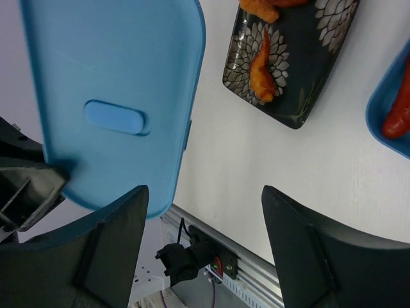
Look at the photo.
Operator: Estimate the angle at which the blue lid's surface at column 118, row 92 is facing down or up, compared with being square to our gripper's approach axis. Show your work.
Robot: Normal (right, down, forward): [-0.10, 0.53, -0.84]
Fingers: [0.00, -0.76, 0.65]
Result: 17 deg up
